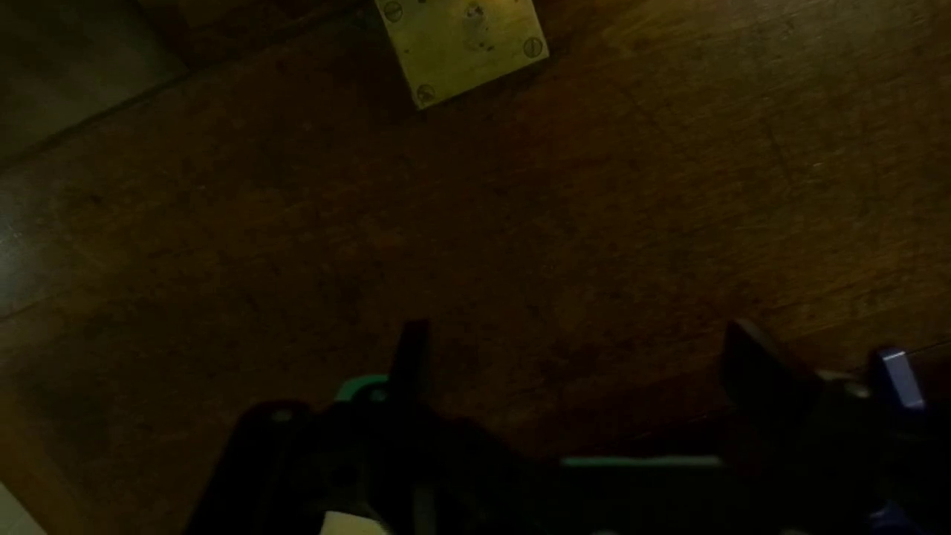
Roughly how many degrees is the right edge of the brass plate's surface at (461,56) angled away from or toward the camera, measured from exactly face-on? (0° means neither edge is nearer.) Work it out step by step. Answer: Normal (right, down, forward): x=-0.04, y=0.35, z=-0.94
Result: Toward the camera by 3°
